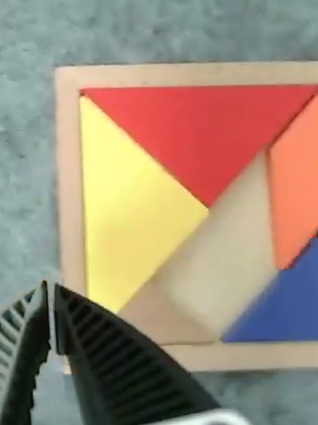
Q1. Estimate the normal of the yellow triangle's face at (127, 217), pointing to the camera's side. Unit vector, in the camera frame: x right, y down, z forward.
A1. [0.15, -0.13, -0.98]

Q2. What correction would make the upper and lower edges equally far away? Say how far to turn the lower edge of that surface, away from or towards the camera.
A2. Turn it 7° away from the camera.

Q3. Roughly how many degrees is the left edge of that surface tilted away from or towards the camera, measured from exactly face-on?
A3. 5° towards.

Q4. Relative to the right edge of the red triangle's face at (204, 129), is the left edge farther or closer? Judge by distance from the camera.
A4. Closer.

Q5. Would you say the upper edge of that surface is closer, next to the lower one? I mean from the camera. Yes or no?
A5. No.

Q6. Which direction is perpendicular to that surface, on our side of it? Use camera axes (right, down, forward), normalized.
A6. [0.17, -0.14, -0.98]

